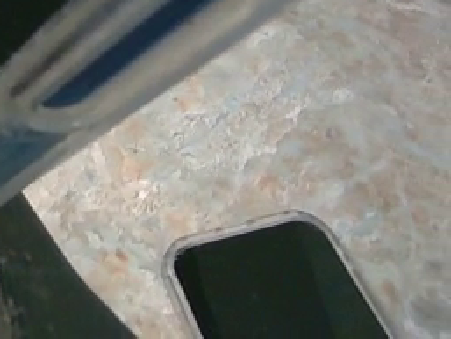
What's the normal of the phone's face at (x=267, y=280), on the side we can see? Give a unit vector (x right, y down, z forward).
[0.26, -0.41, -0.88]
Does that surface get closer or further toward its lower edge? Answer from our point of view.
Closer.
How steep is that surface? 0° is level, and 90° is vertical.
2°.
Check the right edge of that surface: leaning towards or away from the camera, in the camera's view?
Away from the camera.
